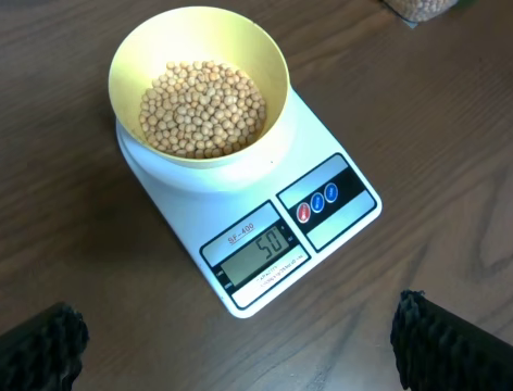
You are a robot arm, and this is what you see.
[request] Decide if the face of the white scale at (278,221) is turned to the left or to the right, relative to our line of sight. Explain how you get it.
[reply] Normal (right, down, forward): x=0.20, y=-0.23, z=-0.95
Result: To the right
